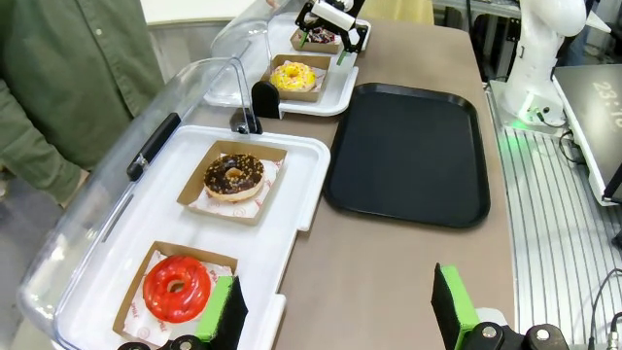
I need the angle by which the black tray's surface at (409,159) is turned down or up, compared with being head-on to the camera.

46° up

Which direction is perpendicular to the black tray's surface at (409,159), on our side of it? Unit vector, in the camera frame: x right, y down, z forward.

(-0.06, -0.69, -0.73)

